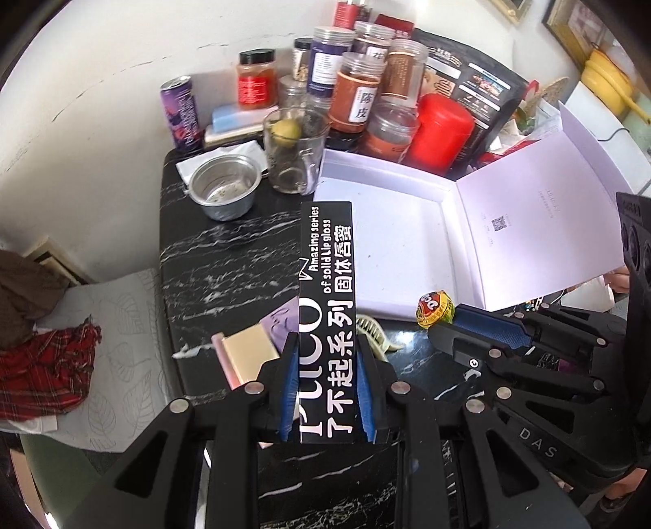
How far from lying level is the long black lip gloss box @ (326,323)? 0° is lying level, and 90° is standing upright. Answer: 13 degrees
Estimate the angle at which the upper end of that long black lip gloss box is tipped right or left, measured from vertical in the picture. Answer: Left by 1 degree
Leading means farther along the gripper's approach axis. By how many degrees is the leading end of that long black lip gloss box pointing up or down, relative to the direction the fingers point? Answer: Up by 64 degrees
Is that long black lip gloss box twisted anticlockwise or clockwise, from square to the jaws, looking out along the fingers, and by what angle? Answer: Anticlockwise by 1 degree
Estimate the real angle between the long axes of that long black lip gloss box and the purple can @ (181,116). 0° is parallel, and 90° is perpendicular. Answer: 75 degrees
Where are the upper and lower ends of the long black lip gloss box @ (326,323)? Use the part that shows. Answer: (325,201) and (328,444)
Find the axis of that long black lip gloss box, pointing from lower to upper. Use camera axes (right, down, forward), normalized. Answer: x=-0.01, y=-0.97, z=0.23
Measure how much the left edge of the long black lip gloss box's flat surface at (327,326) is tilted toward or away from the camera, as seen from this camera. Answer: Toward by 4 degrees
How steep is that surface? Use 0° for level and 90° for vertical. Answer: 14 degrees
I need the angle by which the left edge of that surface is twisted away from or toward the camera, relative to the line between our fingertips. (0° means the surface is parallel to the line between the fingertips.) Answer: Toward by 3 degrees
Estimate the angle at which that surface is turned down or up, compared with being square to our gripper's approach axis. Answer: Up by 27 degrees
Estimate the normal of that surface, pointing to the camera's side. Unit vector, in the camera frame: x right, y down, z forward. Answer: x=0.07, y=-0.24, z=-0.97
